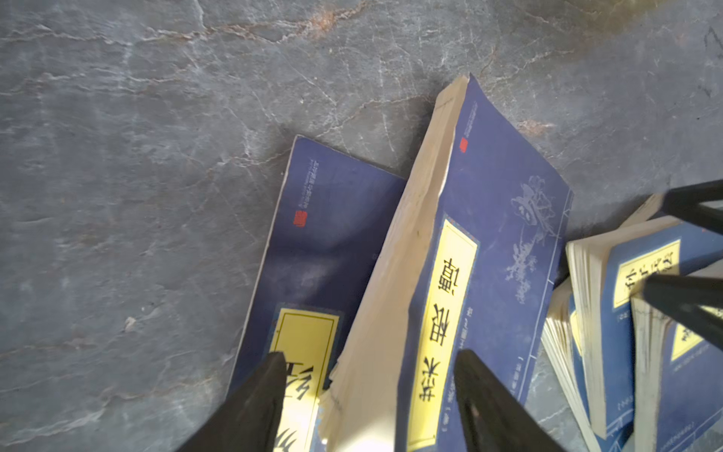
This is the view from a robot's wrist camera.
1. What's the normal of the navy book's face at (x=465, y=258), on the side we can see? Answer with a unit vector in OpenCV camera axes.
x=0.53, y=-0.01, z=-0.85
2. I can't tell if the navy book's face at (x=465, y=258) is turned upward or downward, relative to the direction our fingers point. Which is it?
Up
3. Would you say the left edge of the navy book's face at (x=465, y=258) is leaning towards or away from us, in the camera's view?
Towards
